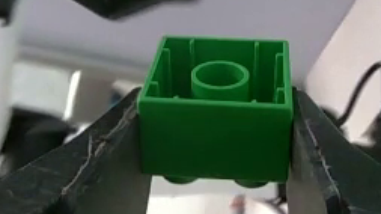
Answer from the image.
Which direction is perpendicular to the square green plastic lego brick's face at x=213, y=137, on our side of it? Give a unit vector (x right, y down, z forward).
[-0.12, 0.54, -0.83]
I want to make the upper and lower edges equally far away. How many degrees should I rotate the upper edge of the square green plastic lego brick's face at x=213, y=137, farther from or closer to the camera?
turn it farther from the camera by 36°
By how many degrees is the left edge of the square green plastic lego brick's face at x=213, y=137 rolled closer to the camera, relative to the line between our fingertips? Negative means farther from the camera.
-2
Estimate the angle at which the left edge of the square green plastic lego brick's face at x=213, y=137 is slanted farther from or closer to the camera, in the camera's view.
farther by 6°
